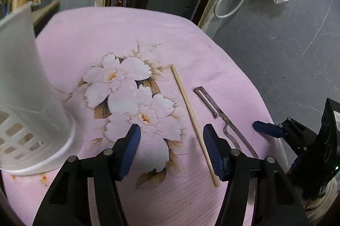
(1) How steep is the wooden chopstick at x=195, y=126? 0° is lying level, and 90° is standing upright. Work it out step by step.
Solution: Ends: upper x=172, y=64; lower x=217, y=187
Axis, lower to upper (right, down, forward): [-0.26, -0.88, 0.40]
Up: [0.29, -0.46, -0.84]
Result: 0°
